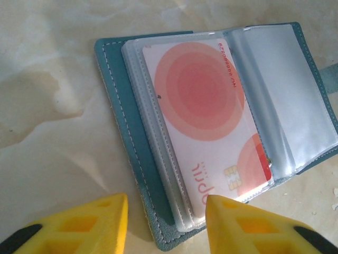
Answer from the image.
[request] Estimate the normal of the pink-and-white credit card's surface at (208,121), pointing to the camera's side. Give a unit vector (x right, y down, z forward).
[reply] [0.37, -0.17, -0.91]
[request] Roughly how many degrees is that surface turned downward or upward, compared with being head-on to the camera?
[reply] upward by 13°
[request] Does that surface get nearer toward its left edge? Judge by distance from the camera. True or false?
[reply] true
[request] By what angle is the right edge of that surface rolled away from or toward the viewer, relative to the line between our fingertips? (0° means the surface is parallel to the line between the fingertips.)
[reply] away from the viewer by 21°
